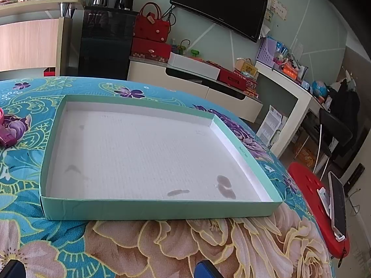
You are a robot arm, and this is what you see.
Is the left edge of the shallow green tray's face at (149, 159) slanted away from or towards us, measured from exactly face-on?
Towards us
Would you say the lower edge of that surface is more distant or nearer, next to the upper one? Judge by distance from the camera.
Nearer
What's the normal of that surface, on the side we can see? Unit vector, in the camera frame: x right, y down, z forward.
(0.35, -0.82, -0.45)
